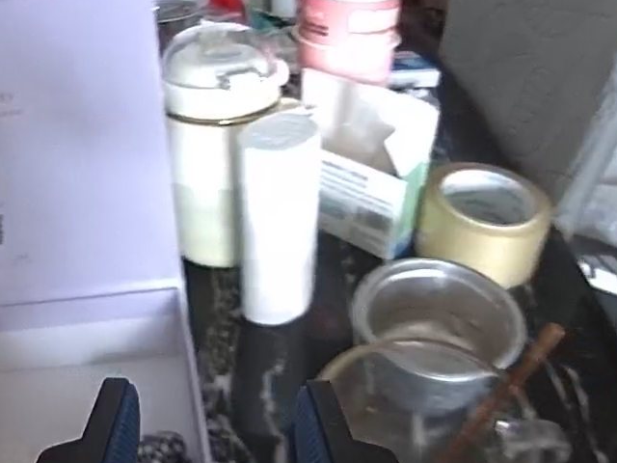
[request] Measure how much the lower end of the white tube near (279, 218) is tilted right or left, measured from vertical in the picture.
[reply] Left by 2 degrees.
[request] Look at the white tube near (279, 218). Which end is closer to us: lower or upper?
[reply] The upper end.
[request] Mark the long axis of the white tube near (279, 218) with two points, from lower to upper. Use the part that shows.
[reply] (275, 325) and (282, 110)
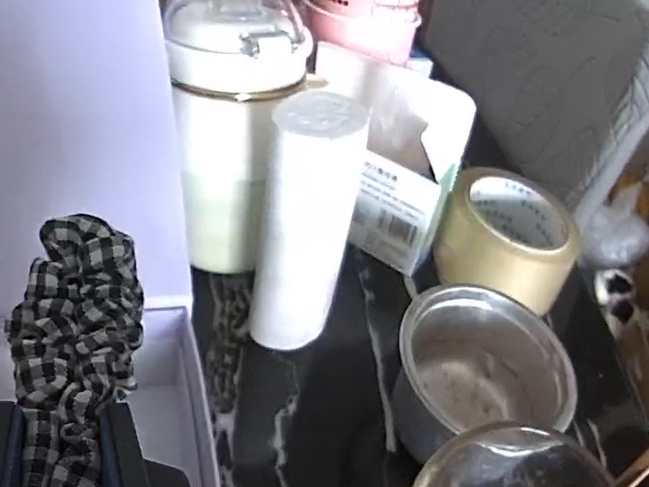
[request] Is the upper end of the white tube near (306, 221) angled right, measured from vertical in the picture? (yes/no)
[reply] Yes.
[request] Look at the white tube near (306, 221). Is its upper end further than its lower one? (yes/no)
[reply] No.
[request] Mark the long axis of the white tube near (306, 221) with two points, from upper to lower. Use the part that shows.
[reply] (322, 90) and (282, 351)
